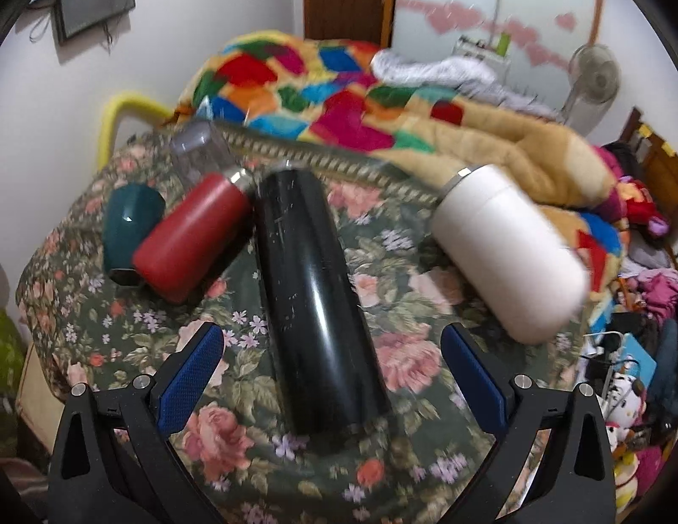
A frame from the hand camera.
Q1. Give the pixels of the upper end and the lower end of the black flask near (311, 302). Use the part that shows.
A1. (282, 167) and (346, 434)

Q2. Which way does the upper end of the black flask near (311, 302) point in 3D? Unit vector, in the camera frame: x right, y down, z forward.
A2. (-0.26, -0.85, 0.45)

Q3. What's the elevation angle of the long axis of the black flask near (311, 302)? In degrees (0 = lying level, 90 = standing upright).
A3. 2°

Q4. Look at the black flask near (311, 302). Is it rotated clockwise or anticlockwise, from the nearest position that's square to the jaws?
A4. anticlockwise

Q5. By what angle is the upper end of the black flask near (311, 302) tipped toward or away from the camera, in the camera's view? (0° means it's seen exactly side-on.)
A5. away by 27°

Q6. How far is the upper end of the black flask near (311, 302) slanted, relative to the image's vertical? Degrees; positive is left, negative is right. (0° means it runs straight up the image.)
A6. 14

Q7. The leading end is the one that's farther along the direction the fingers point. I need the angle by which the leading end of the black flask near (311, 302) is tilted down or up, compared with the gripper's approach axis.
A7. up by 45°

